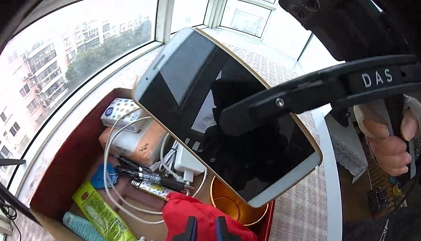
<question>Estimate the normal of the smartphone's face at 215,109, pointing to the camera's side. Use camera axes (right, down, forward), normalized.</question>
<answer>(-0.19, 0.15, -0.97)</answer>
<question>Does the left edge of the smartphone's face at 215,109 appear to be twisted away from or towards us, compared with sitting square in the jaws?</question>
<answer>Away.</answer>
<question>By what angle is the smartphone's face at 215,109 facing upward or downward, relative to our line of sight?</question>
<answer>5 deg down.</answer>
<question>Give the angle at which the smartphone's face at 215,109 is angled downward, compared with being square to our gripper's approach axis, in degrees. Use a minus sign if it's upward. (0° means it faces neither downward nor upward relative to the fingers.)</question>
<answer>14</answer>
